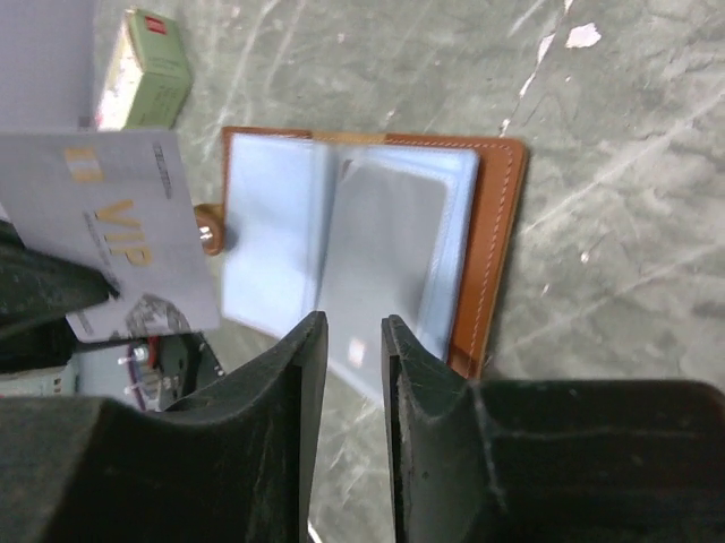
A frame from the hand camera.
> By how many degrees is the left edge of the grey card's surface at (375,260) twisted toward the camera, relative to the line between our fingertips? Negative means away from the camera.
-43
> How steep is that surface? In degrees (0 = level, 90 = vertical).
3°
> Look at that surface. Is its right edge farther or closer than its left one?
closer
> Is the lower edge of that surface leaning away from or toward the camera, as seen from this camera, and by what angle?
away by 7°
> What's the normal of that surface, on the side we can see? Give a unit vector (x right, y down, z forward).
[-0.70, 0.10, -0.71]
